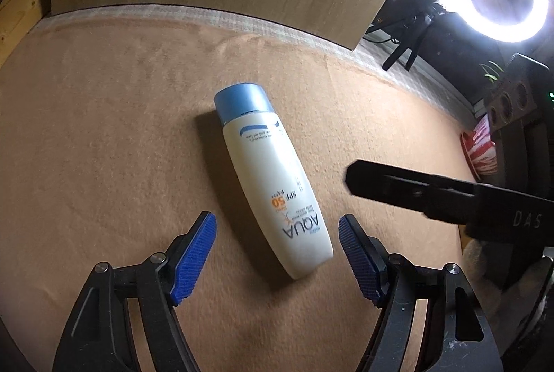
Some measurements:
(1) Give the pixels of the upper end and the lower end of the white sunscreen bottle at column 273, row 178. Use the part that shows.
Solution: column 232, row 84 and column 315, row 271
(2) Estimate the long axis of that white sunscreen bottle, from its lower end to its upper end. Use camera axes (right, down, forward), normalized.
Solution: [-0.40, -0.91, 0.08]
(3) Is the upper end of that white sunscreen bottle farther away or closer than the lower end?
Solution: farther away
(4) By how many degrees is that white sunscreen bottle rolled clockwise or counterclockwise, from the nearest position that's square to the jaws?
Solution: counterclockwise by 27 degrees
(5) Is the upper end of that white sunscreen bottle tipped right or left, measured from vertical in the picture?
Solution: left
